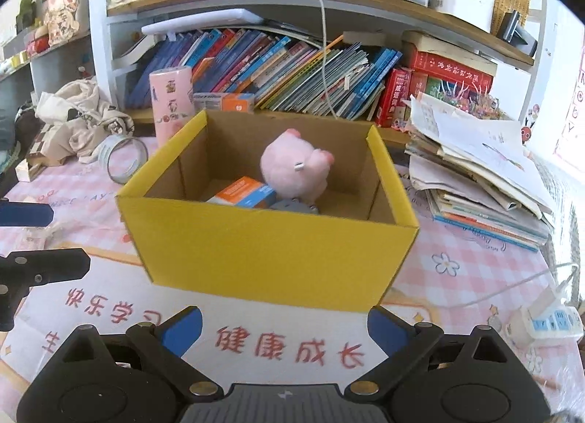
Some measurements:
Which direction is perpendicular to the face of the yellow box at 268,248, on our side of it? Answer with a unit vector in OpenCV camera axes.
(-0.08, 0.62, -0.78)
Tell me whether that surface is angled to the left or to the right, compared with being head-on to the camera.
To the left
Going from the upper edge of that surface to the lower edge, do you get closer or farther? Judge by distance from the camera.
Farther
